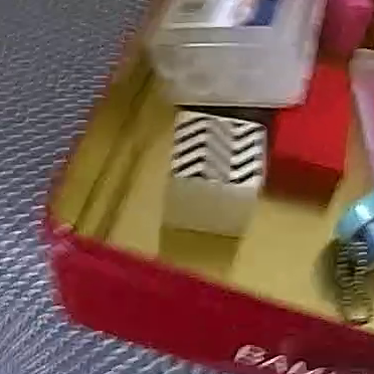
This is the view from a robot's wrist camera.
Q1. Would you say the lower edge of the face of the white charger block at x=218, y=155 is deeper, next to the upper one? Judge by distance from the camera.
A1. No.

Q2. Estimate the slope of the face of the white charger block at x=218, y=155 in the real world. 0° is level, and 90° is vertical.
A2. 13°.

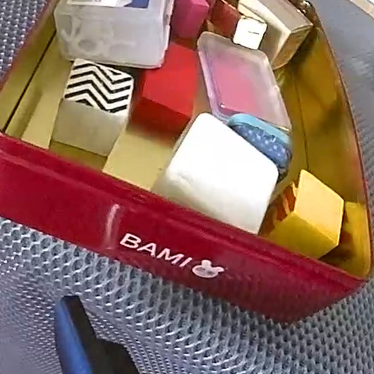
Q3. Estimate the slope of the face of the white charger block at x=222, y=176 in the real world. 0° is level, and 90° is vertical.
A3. 4°.

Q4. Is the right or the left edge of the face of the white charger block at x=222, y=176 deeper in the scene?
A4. The right edge.

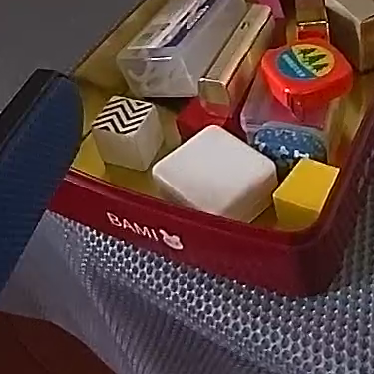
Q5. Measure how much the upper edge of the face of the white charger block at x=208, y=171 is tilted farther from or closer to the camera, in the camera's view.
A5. Farther from the camera by 40°.

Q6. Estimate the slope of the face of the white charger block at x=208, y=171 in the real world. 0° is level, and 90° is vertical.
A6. 4°.

